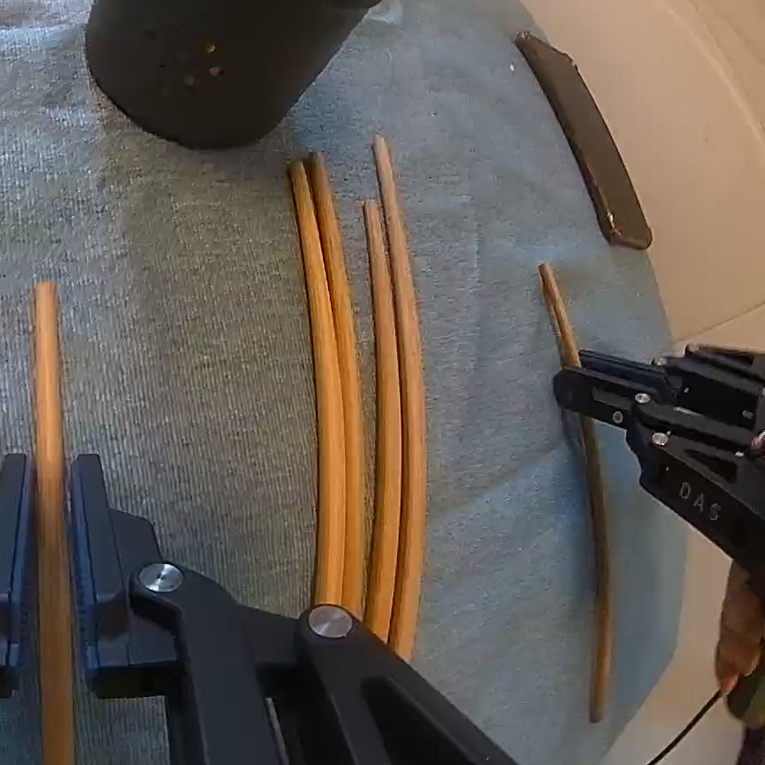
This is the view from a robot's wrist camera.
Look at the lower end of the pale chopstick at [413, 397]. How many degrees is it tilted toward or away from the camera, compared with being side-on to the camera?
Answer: Toward the camera by 16 degrees
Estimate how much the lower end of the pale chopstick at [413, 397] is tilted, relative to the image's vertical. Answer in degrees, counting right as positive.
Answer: 2
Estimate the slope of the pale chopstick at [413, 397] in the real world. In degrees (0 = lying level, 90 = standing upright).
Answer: 2 degrees
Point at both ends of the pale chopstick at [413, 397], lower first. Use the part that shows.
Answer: [397, 659] and [375, 137]
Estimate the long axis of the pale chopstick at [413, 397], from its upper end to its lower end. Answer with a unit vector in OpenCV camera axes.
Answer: [0.06, 0.97, -0.25]
